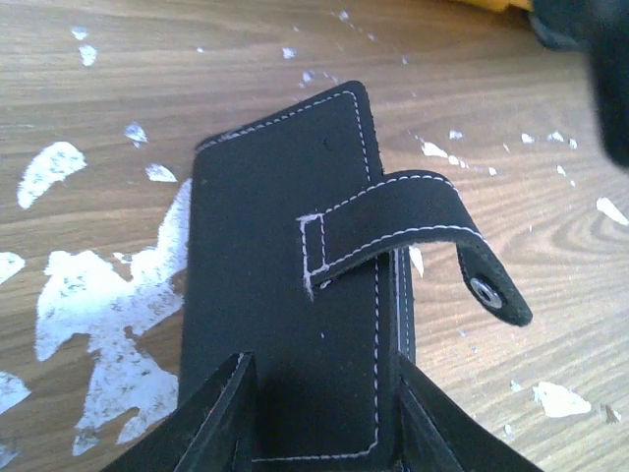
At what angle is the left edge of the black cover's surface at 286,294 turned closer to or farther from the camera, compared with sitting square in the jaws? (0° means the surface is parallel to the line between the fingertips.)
Farther from the camera by 30 degrees
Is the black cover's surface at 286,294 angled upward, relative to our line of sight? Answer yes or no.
Yes
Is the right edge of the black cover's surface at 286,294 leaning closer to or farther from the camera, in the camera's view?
Closer to the camera
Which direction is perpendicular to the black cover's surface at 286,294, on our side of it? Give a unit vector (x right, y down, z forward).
[-0.51, -0.33, -0.80]
